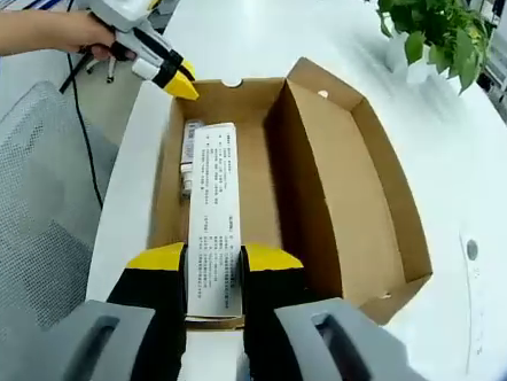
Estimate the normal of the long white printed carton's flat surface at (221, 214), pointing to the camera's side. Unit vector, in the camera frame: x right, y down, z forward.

x=0.01, y=-0.40, z=-0.92

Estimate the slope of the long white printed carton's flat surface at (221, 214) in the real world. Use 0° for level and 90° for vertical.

6°.

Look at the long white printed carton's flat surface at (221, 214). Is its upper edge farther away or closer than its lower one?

Farther away.

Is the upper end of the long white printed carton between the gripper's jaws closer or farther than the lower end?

Farther.

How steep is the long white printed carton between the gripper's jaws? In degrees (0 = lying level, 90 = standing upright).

4°.

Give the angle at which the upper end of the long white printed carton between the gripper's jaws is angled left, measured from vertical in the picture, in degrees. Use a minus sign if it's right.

-1

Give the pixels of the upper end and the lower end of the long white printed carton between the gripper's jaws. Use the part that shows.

(216, 123) and (212, 317)

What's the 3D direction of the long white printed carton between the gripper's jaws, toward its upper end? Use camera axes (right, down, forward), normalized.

x=-0.06, y=-0.91, z=0.40

